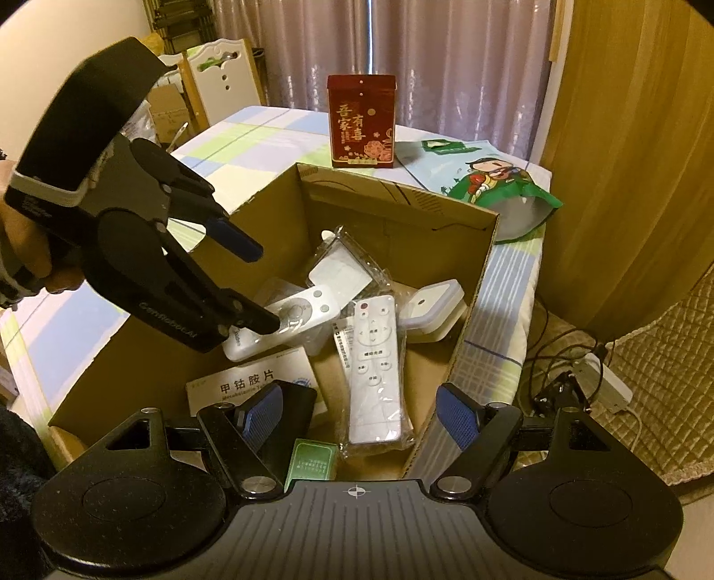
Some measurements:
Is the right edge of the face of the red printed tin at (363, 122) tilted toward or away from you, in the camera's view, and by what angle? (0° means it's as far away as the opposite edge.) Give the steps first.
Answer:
Normal (right, down, forward): x=-0.09, y=0.75, z=-0.65
Result: Toward me by 5°
